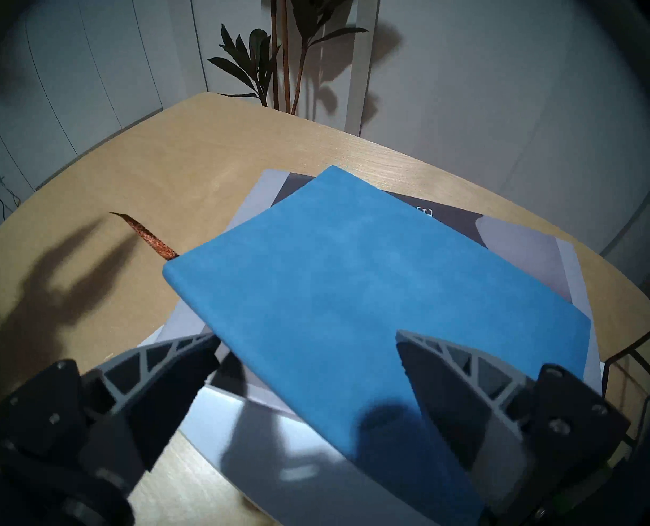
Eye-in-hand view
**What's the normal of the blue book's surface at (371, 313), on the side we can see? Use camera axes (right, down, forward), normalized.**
[0.12, -0.59, -0.80]

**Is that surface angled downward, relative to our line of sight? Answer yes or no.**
no

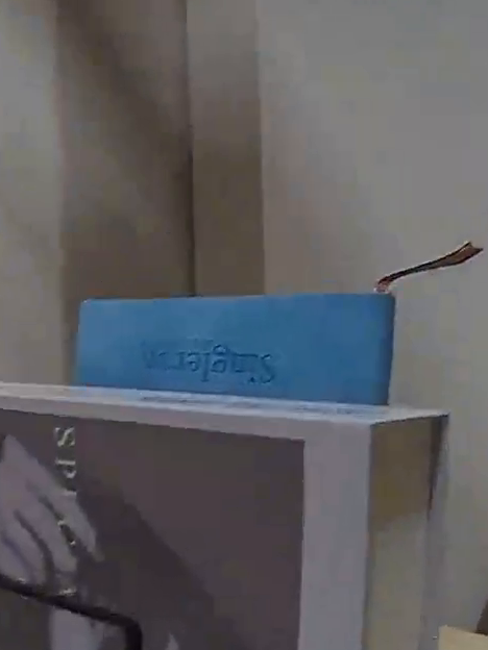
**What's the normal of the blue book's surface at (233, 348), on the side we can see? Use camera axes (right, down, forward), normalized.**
[-0.56, -0.13, -0.81]

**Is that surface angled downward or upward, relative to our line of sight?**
up

